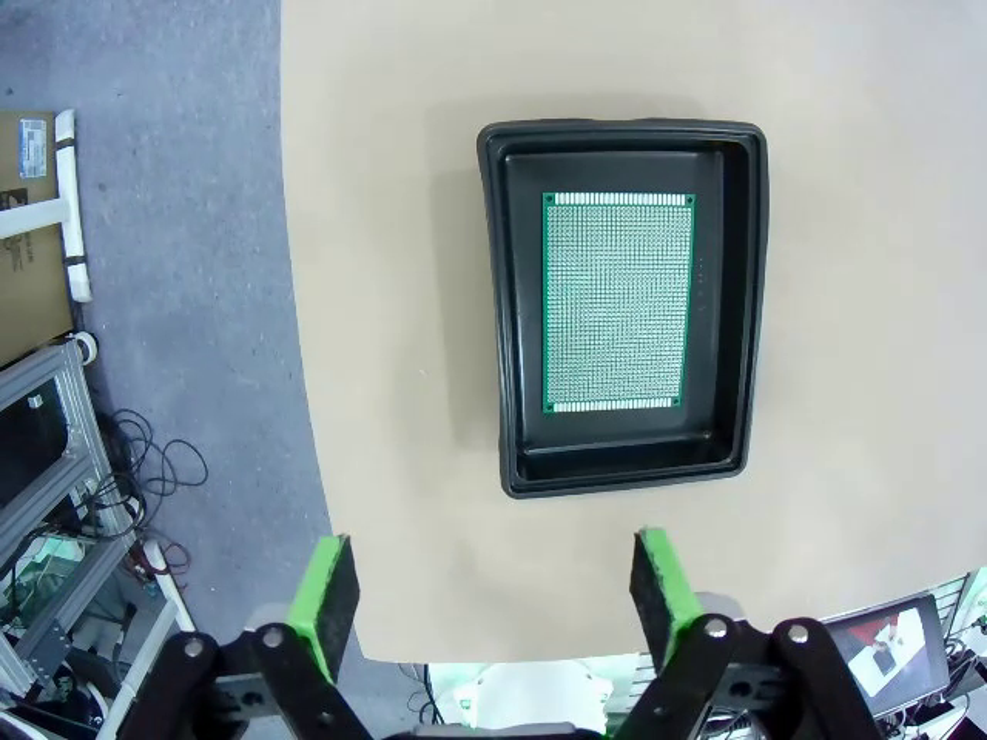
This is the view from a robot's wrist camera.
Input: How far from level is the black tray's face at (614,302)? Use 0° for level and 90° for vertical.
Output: 1°
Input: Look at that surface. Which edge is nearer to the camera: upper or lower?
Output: the upper edge
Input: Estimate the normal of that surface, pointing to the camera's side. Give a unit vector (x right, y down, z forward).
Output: (0.01, 0.36, -0.93)
